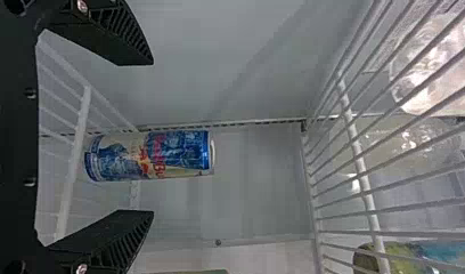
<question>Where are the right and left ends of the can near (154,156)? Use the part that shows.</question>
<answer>(214,153) and (84,160)</answer>
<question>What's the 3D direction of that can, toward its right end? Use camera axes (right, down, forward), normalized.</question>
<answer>x=1.00, y=-0.05, z=0.00</answer>
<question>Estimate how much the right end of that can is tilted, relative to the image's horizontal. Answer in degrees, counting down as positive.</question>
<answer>-3</answer>
